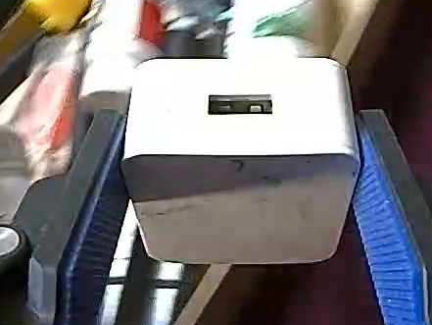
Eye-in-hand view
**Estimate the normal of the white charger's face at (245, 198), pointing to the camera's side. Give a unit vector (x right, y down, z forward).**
(-0.02, 0.77, -0.64)

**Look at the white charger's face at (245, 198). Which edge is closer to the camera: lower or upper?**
upper

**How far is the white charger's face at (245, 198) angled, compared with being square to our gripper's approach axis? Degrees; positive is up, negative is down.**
-18

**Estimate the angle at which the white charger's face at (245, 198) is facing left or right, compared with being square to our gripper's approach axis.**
0 deg

